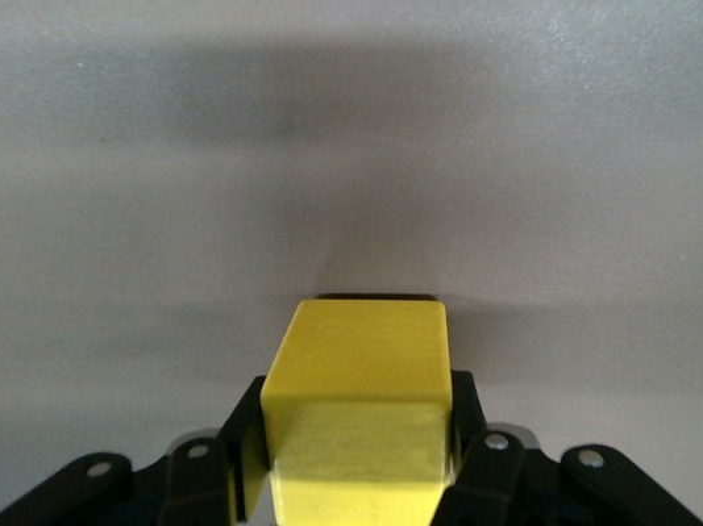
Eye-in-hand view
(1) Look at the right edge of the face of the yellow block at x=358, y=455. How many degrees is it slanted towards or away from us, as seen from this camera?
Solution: Towards by 7 deg
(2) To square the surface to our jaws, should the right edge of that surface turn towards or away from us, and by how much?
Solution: Turn it away from us by 3 deg
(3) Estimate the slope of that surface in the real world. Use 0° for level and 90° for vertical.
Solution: 3 deg
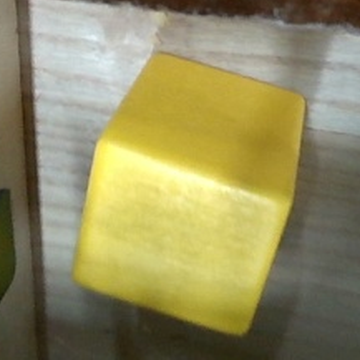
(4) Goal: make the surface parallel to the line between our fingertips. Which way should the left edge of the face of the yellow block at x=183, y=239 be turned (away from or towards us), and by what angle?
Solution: Turn it towards us by 10 deg
